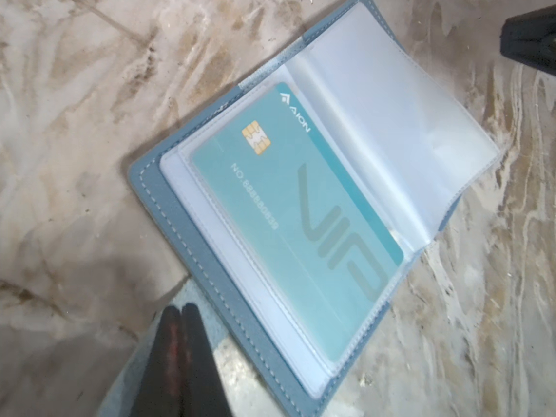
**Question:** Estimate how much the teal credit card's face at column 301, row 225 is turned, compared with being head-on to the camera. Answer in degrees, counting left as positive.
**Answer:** -37

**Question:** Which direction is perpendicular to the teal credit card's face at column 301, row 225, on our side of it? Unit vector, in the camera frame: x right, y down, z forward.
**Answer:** [0.55, -0.07, -0.83]

